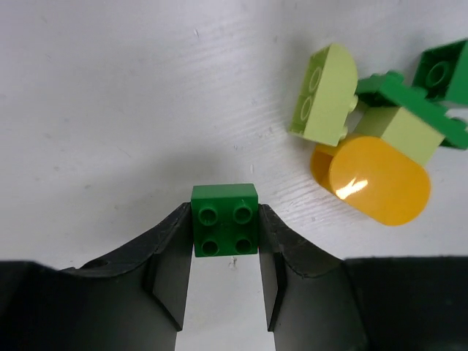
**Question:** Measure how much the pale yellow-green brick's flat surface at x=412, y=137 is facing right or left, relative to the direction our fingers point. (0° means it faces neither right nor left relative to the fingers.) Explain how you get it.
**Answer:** Normal (right, down, forward): x=0.06, y=0.25, z=-0.97
Fingers: x=0.00, y=-0.77, z=0.64
Result: right by 5 degrees

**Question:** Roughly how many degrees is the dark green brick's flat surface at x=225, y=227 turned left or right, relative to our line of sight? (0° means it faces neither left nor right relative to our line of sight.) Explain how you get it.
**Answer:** Normal (right, down, forward): x=0.08, y=0.20, z=-0.98
Result: right by 3 degrees

